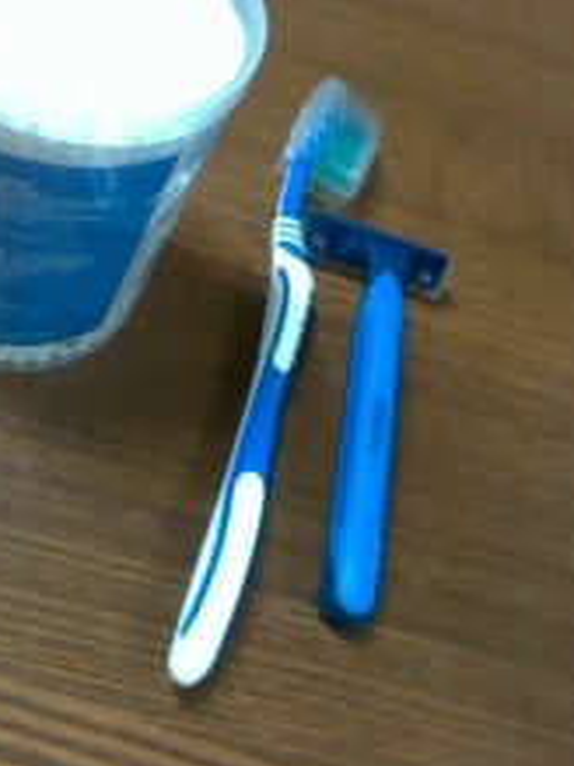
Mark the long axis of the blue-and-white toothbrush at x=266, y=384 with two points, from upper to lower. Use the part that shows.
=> x=332, y=81 and x=199, y=692
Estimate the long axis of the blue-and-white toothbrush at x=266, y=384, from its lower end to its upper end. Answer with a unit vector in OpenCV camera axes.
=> [0.16, -0.76, 0.63]
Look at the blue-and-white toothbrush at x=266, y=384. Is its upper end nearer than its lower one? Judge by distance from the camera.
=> No
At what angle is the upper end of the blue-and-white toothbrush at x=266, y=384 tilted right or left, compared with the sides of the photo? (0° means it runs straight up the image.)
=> Right by 12°
